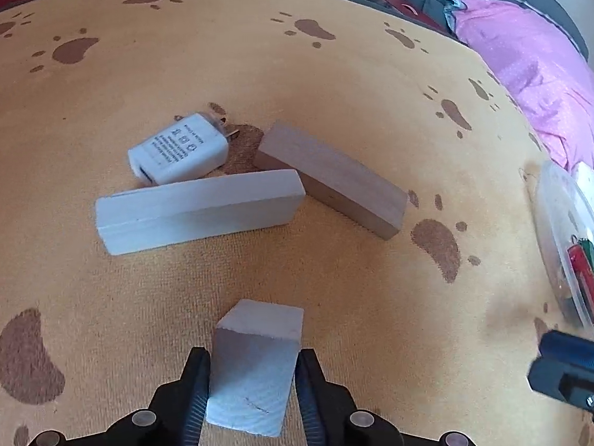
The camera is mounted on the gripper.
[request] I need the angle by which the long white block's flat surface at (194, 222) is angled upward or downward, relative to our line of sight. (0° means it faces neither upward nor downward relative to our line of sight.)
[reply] 60 deg down
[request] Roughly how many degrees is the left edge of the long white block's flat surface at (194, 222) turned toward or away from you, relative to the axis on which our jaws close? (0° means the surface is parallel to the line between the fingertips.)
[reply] 16 deg toward
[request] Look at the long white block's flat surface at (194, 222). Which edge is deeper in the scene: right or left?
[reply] right
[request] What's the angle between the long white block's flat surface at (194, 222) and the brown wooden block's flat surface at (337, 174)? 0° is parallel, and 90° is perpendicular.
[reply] 86 deg
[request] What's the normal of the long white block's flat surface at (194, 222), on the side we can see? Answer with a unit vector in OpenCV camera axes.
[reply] x=0.32, y=0.86, z=-0.40
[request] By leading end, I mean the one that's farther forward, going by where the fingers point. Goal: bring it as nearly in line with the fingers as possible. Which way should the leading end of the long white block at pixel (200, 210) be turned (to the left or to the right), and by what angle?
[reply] turn it 74 deg left
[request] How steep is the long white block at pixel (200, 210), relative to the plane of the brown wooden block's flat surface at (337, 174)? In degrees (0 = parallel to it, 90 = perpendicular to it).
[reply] 1 deg
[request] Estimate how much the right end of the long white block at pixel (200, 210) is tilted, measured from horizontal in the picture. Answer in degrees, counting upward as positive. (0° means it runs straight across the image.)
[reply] 10
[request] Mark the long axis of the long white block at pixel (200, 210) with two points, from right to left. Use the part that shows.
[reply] (305, 194) and (97, 232)
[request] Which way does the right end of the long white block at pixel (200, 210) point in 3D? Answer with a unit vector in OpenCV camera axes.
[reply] x=0.90, y=-0.16, z=0.40
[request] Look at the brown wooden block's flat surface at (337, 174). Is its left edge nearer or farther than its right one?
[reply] nearer
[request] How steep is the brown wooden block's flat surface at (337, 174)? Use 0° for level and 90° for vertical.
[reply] 2 deg
